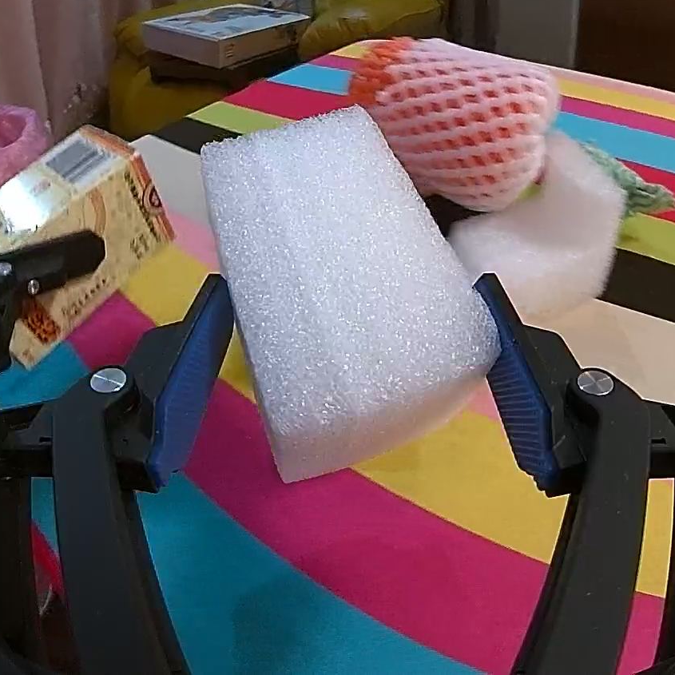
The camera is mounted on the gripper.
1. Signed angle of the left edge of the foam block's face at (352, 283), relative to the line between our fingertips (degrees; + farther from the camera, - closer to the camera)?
-2
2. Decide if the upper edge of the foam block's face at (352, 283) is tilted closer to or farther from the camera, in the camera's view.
farther from the camera
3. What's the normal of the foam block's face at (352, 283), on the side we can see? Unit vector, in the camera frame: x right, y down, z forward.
[0.01, -0.39, -0.92]
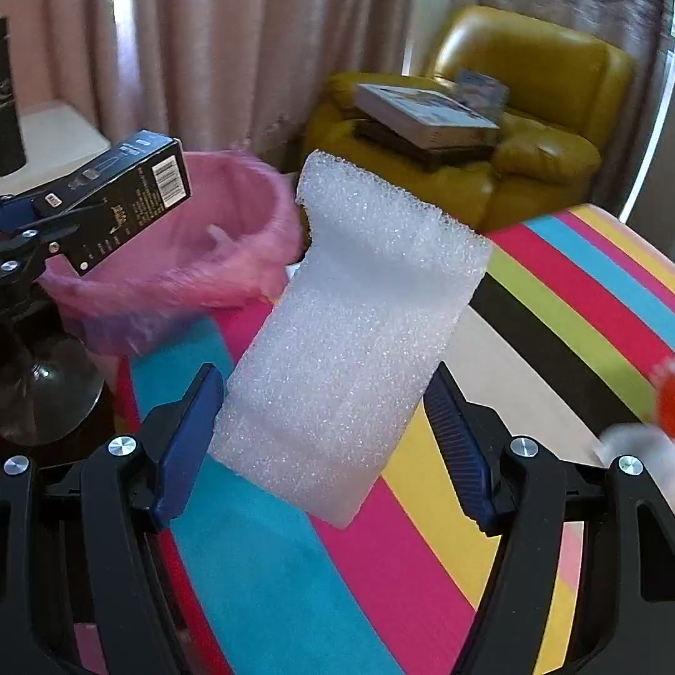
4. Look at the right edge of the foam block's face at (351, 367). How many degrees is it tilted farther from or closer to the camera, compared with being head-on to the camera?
3 deg closer to the camera
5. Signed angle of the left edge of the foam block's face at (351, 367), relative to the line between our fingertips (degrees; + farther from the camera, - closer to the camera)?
7
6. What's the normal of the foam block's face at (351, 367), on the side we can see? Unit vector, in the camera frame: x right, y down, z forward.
[-0.08, -0.04, -1.00]
